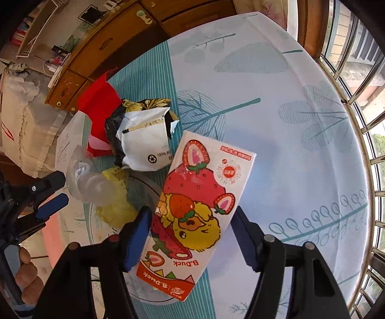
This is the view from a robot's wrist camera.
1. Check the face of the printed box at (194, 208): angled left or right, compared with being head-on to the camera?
left
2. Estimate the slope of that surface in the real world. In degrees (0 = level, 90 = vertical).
7 degrees
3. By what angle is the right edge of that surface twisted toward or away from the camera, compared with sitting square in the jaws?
toward by 17 degrees
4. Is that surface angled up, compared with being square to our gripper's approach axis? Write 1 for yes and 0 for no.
1
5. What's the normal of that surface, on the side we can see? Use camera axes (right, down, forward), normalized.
x=-0.27, y=-0.16, z=-0.95
